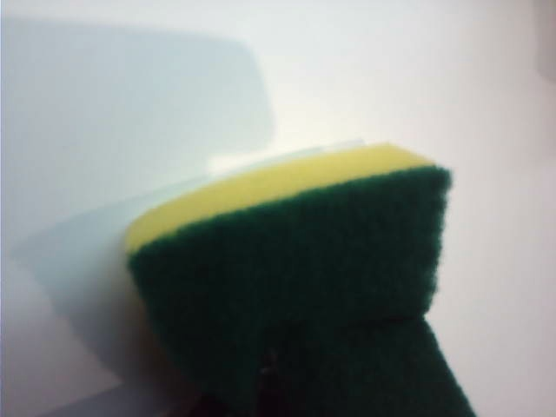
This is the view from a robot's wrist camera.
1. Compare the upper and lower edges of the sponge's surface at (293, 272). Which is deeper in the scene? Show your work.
Normal (right, down, forward): (0.22, 0.19, -0.96)
Result: Lower.
